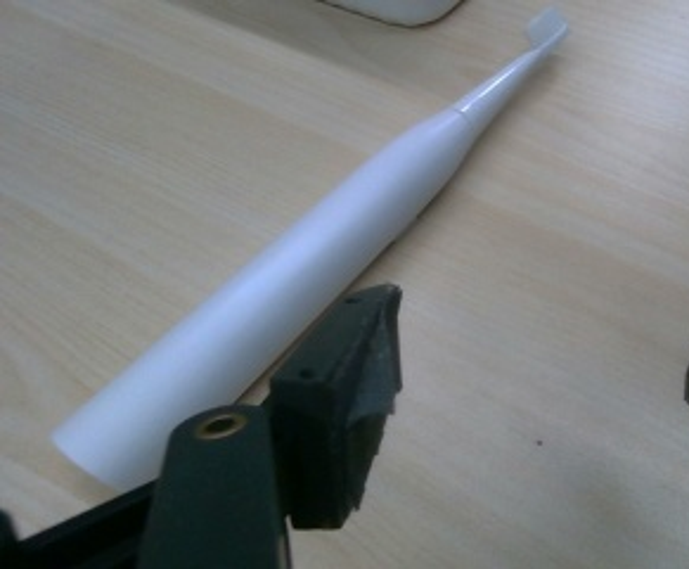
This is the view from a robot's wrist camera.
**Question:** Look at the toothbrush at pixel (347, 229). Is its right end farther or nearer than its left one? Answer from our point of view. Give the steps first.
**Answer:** Ends: right (569, 25); left (87, 471)
Axis, left to right (right, down, forward): x=0.68, y=-0.70, z=0.24
Result: farther

